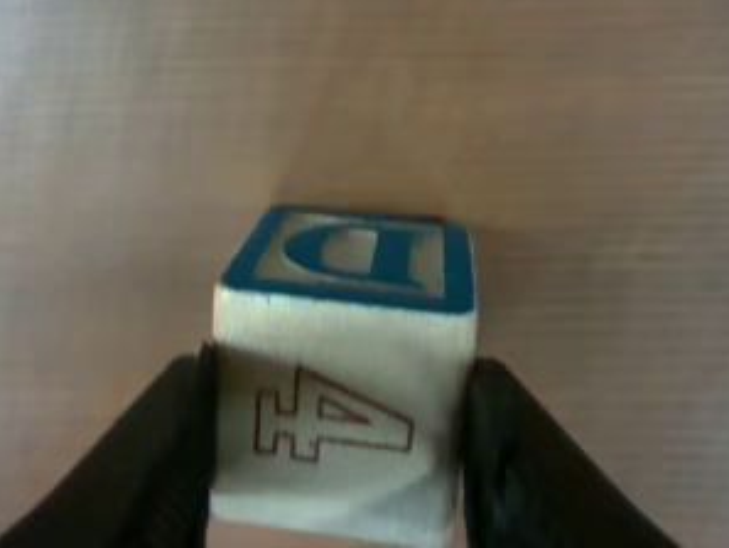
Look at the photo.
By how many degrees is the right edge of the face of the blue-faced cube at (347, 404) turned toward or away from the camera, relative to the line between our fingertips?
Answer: 6 deg toward the camera.
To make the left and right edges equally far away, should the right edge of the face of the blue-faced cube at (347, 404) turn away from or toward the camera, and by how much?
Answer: Turn it 7 deg away from the camera.
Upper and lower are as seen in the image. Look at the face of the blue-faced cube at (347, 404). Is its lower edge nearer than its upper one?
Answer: No.
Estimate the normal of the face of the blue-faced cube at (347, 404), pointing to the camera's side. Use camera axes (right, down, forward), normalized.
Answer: x=-0.09, y=0.29, z=-0.95
